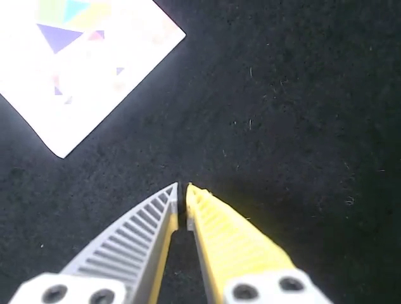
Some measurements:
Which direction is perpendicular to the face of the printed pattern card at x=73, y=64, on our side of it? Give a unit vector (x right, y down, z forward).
x=-0.05, y=0.00, z=-1.00
